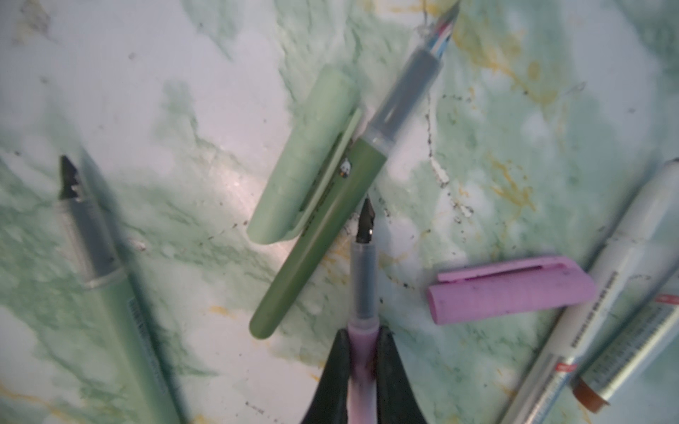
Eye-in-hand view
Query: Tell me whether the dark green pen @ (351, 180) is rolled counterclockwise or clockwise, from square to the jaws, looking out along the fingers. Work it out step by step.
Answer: Ends: upper (460, 4); lower (256, 338)
Axis, lower to upper (right, down, forward): [0.53, -0.81, -0.24]
Fingers: [0.06, -0.47, 0.88]
Result: clockwise
